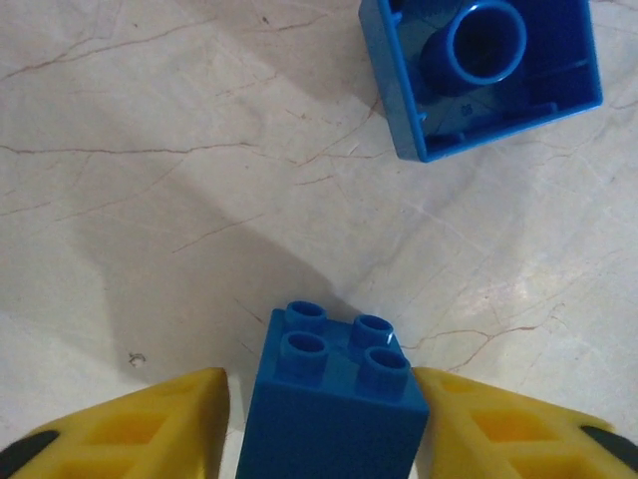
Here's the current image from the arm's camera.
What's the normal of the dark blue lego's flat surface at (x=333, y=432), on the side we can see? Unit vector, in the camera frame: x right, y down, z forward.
x=0.03, y=0.23, z=-0.97

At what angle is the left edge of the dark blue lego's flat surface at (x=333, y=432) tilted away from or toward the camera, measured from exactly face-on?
4 deg toward

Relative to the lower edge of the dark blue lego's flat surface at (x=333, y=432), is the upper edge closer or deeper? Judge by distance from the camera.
closer

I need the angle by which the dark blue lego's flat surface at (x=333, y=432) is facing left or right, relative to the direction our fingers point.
1 deg right

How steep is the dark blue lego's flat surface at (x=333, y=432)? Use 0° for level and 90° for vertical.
1 deg

